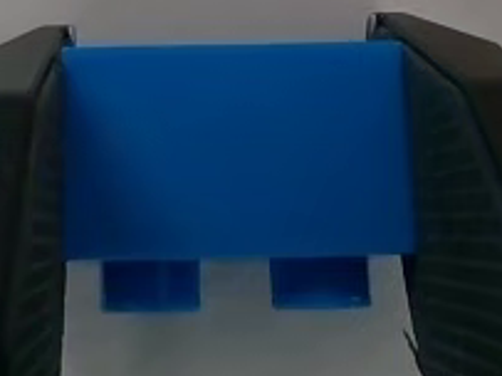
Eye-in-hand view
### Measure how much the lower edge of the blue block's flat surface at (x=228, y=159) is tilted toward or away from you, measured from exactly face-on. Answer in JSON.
{"direction": "toward", "degrees": 3}

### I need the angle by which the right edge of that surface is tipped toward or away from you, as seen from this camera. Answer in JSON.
{"direction": "away", "degrees": 2}

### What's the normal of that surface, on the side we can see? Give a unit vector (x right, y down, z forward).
[0.06, -0.03, -1.00]

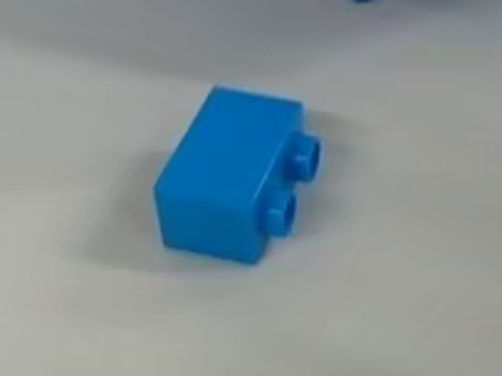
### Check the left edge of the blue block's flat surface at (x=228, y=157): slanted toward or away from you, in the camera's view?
away

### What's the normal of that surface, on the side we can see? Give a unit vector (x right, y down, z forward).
[-0.11, -0.77, -0.63]

